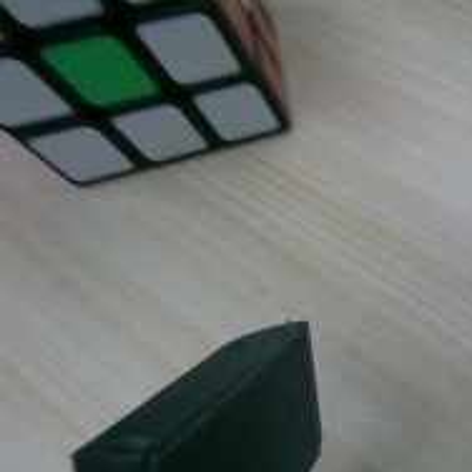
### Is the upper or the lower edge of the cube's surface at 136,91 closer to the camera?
Upper.

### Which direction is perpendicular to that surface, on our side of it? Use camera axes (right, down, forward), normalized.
x=0.06, y=0.78, z=-0.62

